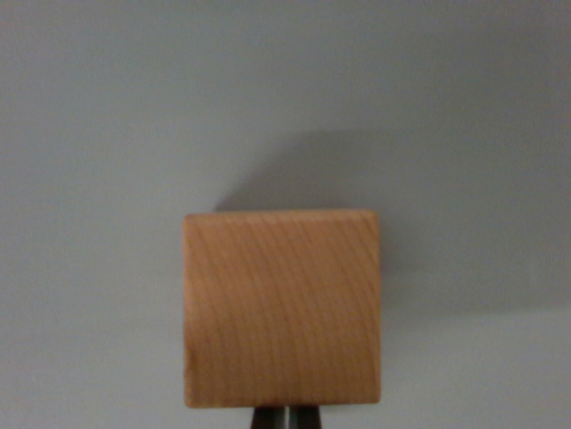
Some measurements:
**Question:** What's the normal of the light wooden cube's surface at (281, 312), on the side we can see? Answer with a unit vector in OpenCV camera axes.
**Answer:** (0.01, 0.03, -1.00)

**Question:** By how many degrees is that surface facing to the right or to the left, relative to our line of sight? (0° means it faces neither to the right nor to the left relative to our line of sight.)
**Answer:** 0°

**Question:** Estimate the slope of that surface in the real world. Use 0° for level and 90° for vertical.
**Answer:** 0°

